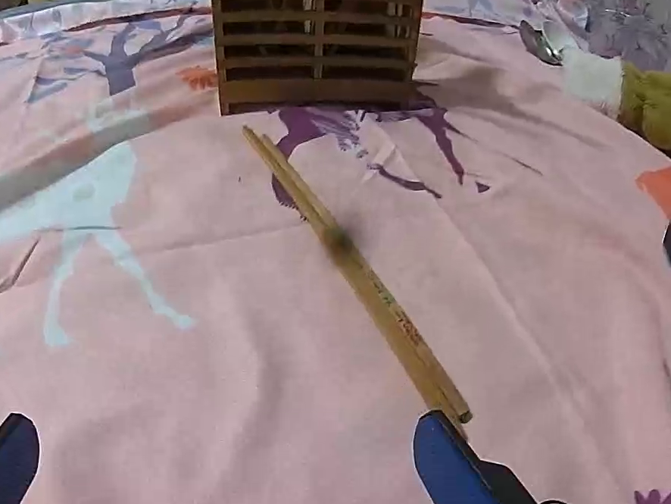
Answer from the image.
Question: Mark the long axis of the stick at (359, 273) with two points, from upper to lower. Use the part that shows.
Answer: (246, 125) and (460, 428)

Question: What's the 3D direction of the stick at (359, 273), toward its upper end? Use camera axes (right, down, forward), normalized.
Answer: [-0.46, -0.65, 0.60]

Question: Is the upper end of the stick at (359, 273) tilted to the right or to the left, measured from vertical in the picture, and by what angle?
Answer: left by 35°

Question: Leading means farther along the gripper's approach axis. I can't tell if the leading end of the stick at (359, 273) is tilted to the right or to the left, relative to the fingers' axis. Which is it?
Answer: left

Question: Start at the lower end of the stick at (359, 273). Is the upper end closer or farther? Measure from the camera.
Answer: farther

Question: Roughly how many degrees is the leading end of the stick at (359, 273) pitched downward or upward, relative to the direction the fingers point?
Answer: up by 32°

